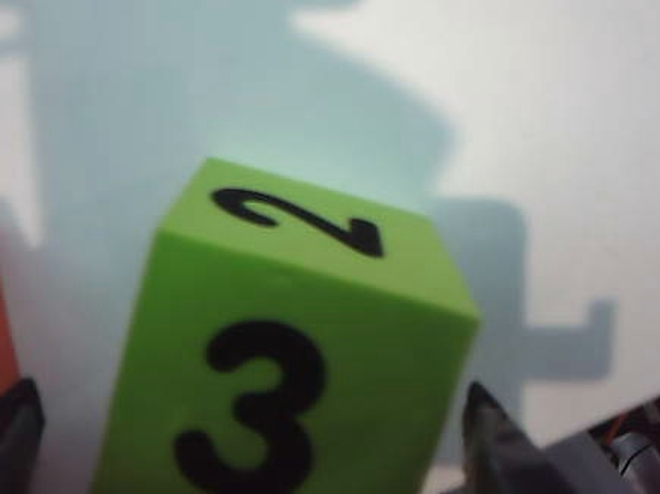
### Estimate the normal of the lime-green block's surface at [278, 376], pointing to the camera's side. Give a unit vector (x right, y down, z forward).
(0.03, 0.33, -0.95)

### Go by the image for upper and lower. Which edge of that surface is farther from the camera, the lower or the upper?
The lower edge

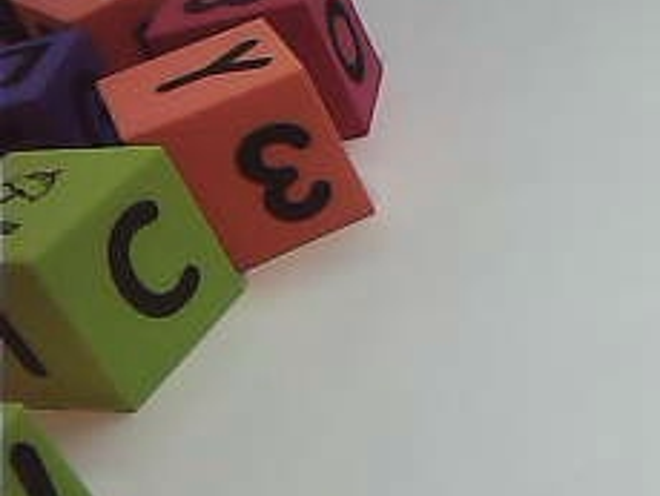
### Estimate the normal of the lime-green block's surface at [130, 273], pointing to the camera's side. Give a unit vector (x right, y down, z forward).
(0.78, -0.02, -0.62)

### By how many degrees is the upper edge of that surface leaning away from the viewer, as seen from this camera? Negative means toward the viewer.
1

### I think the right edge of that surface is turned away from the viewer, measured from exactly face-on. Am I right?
Yes

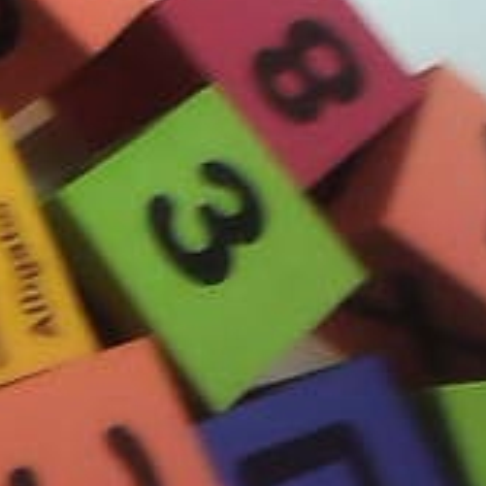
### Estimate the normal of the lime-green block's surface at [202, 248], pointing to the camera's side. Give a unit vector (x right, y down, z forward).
(0.58, -0.29, -0.76)

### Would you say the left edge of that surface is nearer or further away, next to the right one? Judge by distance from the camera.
Nearer

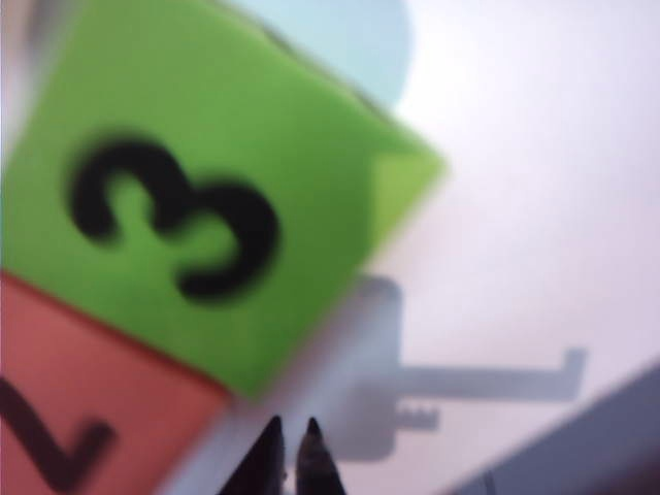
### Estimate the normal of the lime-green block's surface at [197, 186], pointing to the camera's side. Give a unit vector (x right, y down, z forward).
(-0.06, 0.35, -0.94)

